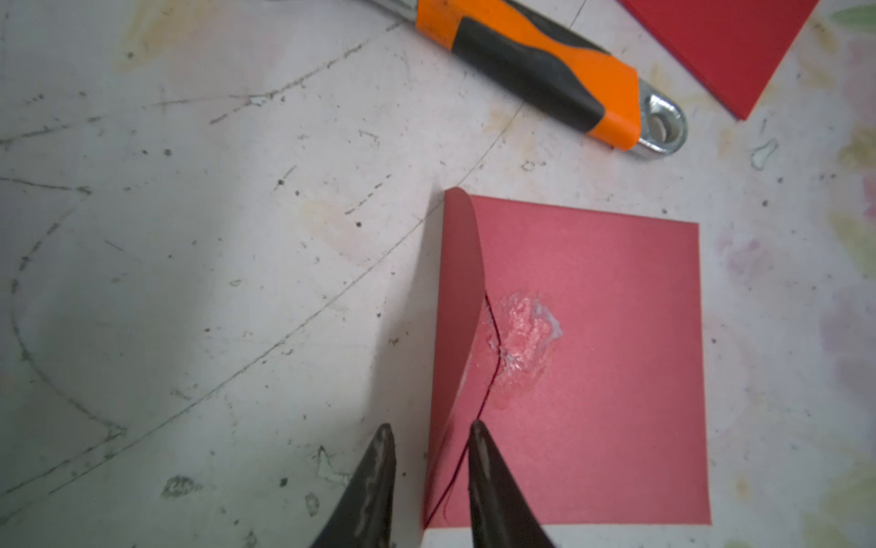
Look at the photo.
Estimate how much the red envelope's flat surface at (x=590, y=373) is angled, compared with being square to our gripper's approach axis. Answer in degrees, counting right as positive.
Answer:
10
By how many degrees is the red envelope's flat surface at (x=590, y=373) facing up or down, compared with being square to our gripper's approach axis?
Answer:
up by 33°
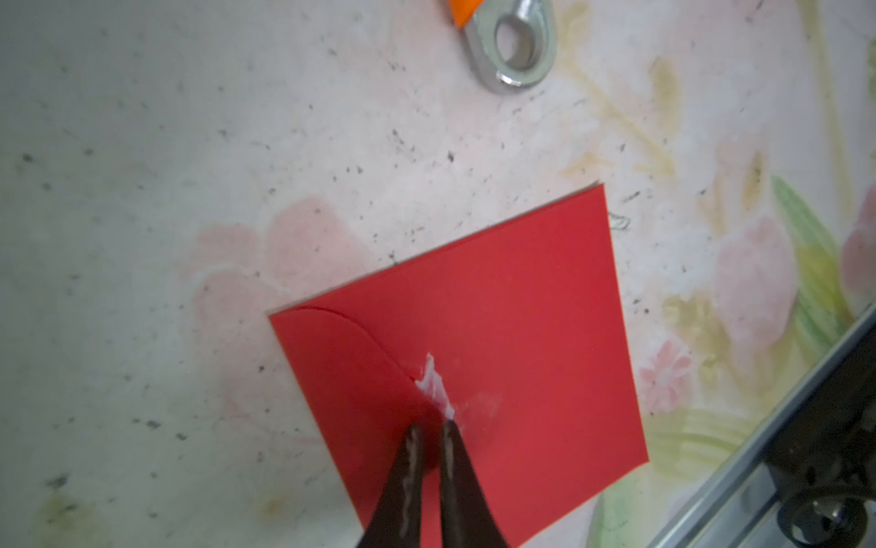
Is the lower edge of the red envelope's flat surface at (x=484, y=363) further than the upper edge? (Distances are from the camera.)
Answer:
yep
